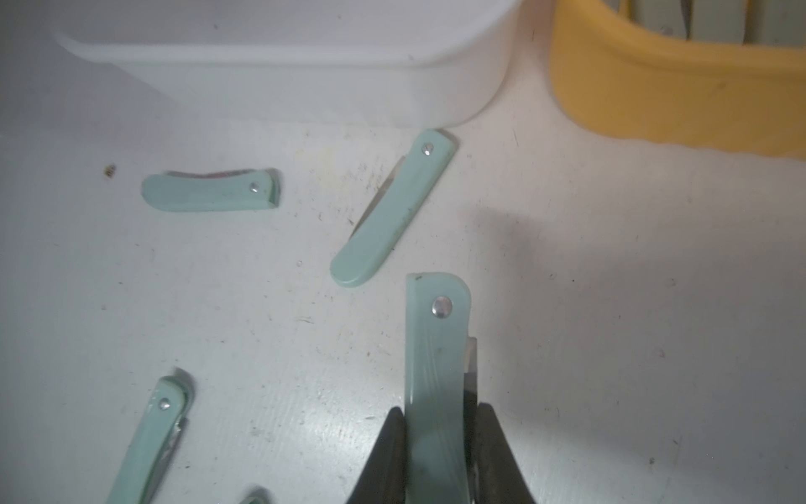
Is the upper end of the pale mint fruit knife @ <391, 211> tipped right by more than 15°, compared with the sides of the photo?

yes

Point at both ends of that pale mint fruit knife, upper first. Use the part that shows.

<443, 132> and <342, 287>

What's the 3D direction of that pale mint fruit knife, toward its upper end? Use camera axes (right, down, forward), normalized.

x=0.57, y=-0.82, z=0.06

